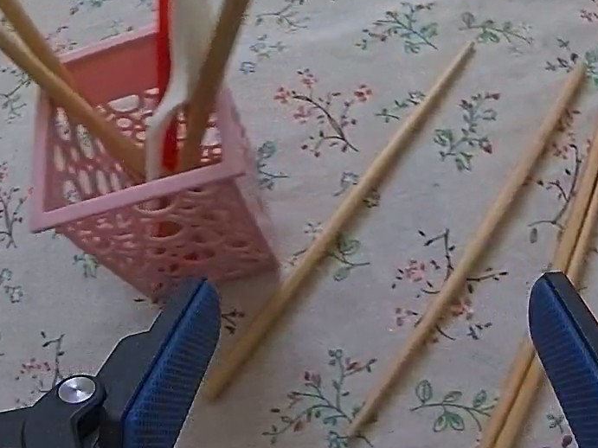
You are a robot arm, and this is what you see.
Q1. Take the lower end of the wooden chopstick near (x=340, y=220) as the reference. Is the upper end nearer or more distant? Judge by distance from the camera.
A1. more distant

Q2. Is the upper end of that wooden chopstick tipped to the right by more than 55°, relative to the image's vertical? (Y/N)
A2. N

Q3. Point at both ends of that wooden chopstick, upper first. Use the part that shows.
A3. (x=472, y=42) and (x=206, y=395)

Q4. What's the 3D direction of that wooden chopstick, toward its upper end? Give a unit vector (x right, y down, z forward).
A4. [0.60, -0.76, 0.25]

